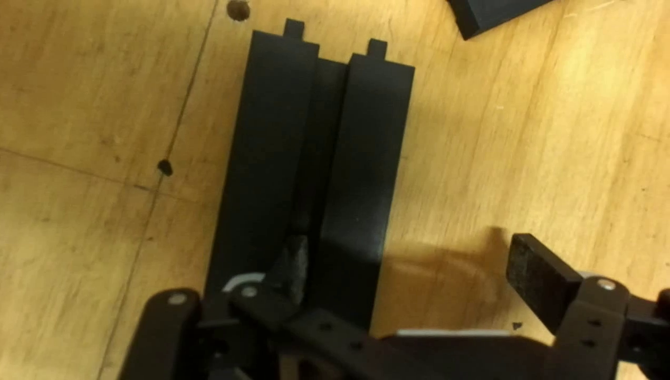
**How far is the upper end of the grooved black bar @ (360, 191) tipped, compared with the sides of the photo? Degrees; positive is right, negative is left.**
10

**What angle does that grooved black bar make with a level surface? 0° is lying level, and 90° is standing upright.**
1°

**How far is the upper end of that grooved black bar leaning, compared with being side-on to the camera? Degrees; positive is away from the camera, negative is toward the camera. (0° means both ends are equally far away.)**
3

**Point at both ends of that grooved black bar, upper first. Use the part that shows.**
(384, 58) and (337, 322)

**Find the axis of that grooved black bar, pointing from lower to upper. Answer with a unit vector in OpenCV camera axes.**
[0.18, -0.98, 0.03]

